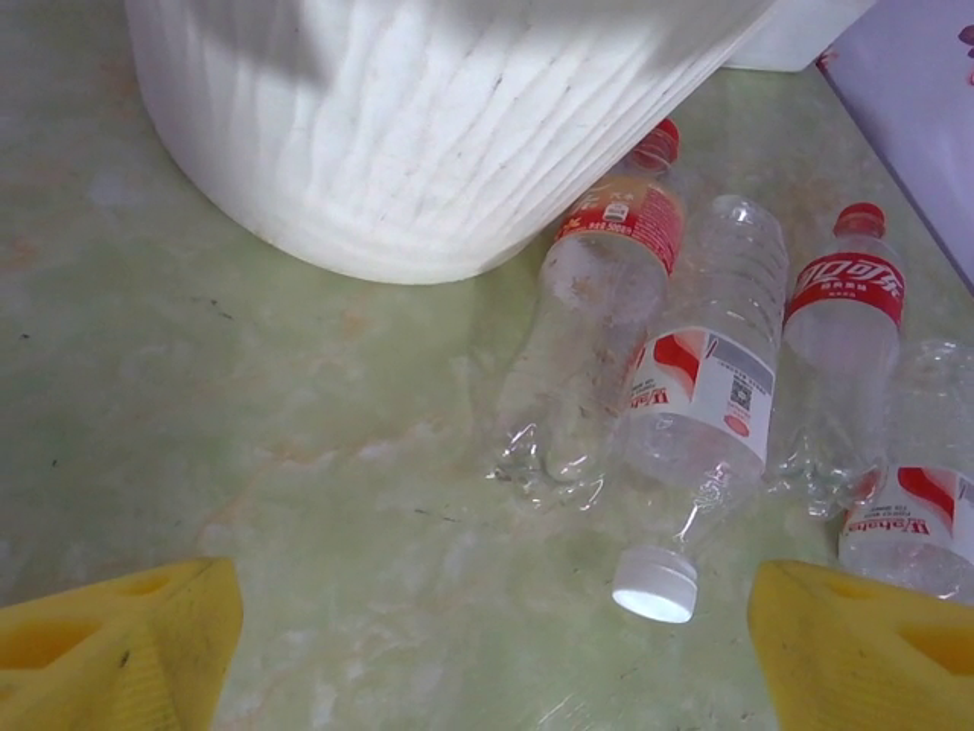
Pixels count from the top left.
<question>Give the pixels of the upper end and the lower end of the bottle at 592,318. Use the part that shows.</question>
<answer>663,119 and 526,503</answer>
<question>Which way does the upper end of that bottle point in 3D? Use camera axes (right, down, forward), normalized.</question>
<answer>[0.36, -0.83, 0.44]</answer>
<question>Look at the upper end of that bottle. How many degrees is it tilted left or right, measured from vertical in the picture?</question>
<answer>Right by 20 degrees.</answer>
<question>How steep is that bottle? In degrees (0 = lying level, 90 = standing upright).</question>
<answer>6 degrees.</answer>
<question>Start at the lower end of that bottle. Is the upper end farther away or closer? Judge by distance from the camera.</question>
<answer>Farther away.</answer>
